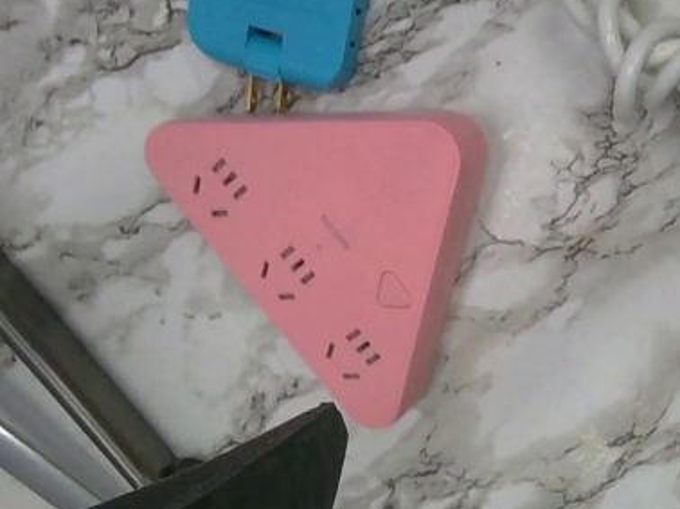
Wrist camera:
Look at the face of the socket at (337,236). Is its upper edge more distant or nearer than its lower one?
Nearer
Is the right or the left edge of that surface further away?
Left
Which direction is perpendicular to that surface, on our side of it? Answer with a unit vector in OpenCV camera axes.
[-0.49, 0.25, -0.83]
